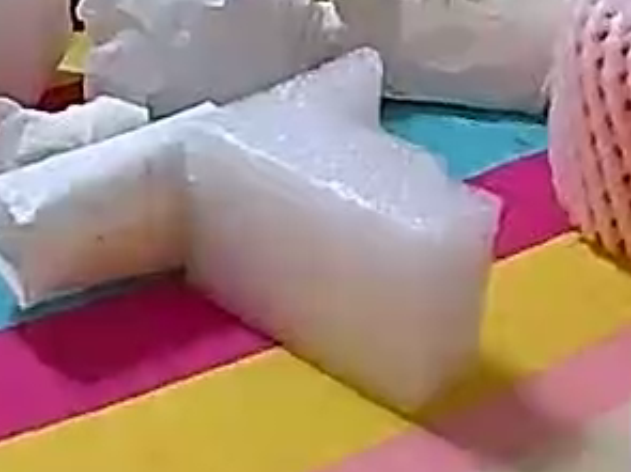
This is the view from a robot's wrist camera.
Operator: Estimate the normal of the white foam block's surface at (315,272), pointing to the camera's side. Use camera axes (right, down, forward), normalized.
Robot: x=-0.66, y=0.32, z=-0.68
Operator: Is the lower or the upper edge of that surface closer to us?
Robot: The upper edge
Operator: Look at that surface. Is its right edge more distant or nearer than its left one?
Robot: Nearer
